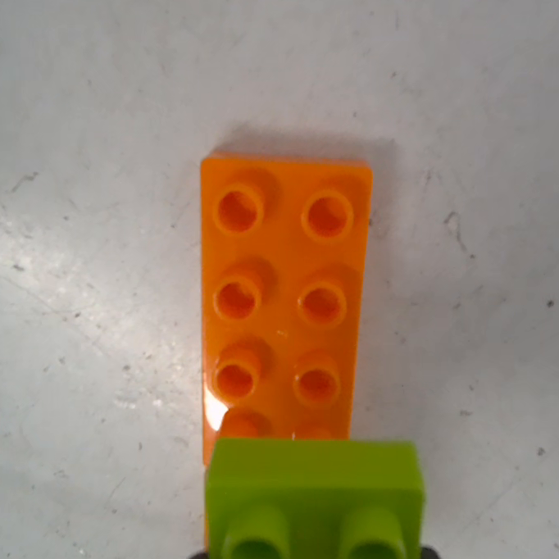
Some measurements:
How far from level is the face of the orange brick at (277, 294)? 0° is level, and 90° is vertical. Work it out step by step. Normal (right, down, forward): [-0.09, 0.31, -0.95]
Up: [-0.09, 0.34, -0.94]
Result: 2°
